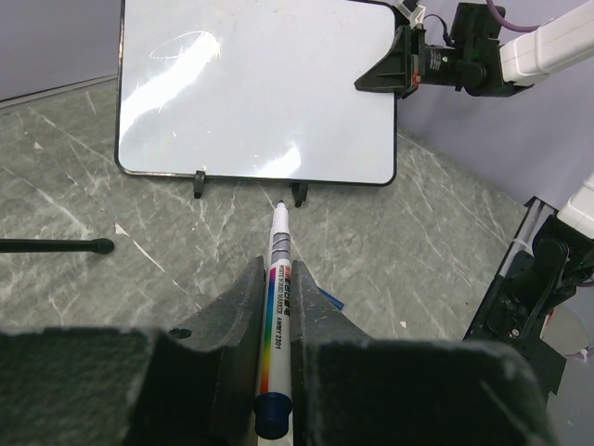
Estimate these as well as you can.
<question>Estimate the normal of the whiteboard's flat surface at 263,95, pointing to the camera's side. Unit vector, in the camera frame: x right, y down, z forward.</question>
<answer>x=0.24, y=-0.05, z=-0.97</answer>
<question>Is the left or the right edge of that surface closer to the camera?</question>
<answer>The left edge.</answer>
